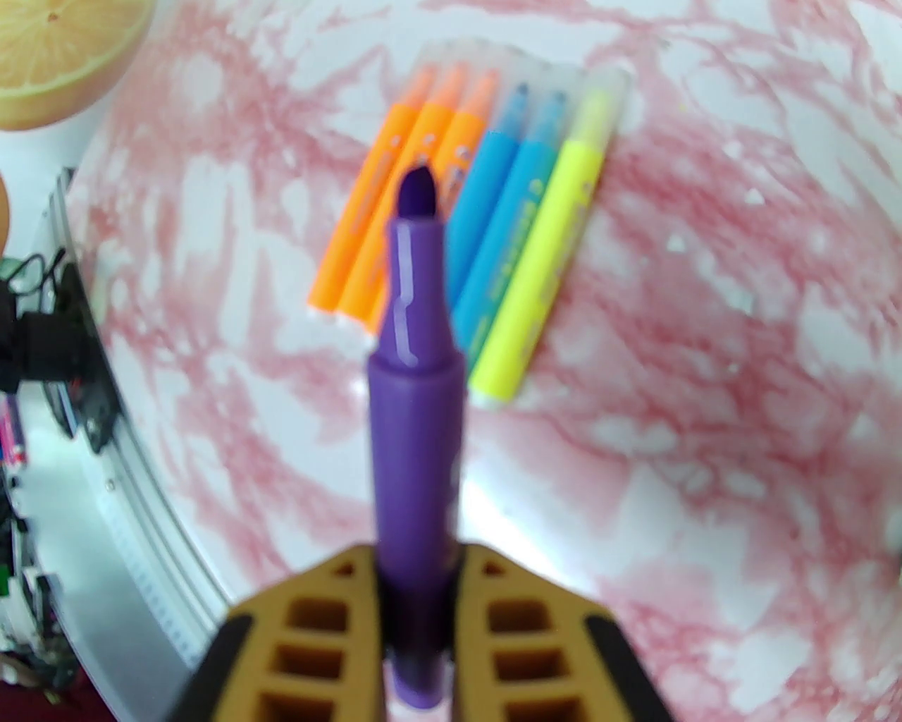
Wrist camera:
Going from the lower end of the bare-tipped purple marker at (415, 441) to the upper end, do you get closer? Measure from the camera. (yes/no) yes
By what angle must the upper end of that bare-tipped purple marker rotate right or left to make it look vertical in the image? 0°
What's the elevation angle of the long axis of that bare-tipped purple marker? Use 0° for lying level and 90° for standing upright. 17°
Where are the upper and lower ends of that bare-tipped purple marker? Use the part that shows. (417, 164) and (415, 706)
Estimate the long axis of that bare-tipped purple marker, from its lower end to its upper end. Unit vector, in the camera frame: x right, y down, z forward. [0.03, -0.95, -0.31]
